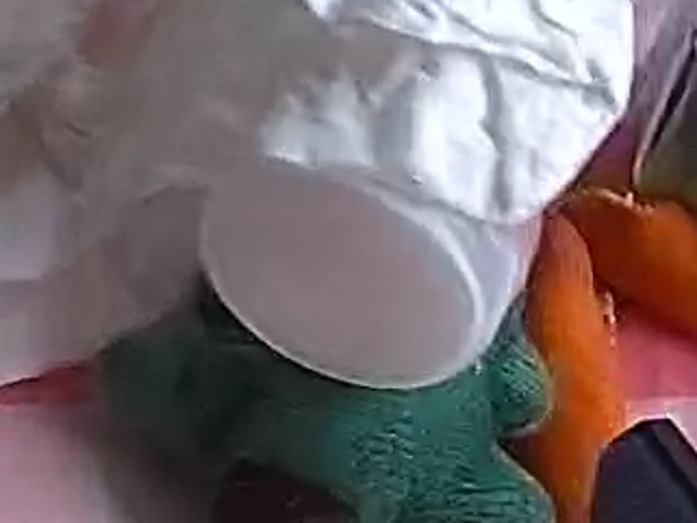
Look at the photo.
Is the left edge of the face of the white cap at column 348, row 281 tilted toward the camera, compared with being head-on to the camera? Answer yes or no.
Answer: No.
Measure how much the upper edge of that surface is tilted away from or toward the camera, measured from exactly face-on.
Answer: 44° toward.
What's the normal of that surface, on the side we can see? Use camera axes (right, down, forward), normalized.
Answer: x=-0.30, y=0.66, z=-0.69
